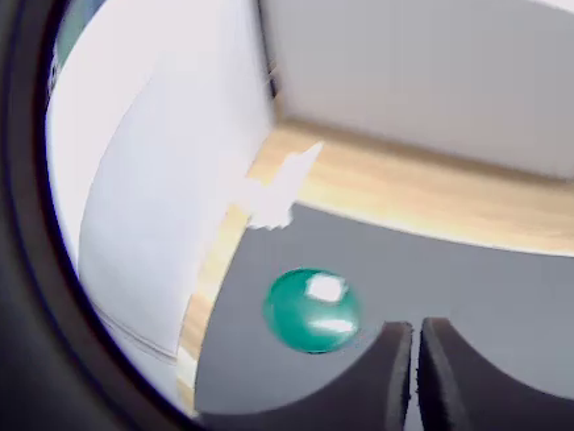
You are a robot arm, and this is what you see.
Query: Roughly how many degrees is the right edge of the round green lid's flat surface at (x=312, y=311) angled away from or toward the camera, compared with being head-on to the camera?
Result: toward by 13°
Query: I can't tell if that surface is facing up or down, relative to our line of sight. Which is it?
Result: up
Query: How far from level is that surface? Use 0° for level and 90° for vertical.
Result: 1°
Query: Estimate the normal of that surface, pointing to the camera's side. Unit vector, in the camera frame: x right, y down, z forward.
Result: (-0.25, -0.47, -0.85)
